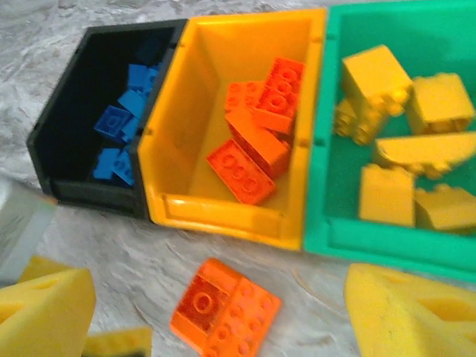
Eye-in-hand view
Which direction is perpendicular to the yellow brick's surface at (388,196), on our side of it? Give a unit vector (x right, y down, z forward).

x=-0.19, y=-0.40, z=-0.90

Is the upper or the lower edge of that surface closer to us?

Lower

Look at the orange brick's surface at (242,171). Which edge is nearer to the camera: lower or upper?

Lower

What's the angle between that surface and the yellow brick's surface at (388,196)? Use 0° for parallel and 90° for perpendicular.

6°

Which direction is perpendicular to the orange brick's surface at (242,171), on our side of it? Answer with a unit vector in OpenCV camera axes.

x=-0.28, y=-0.36, z=-0.89

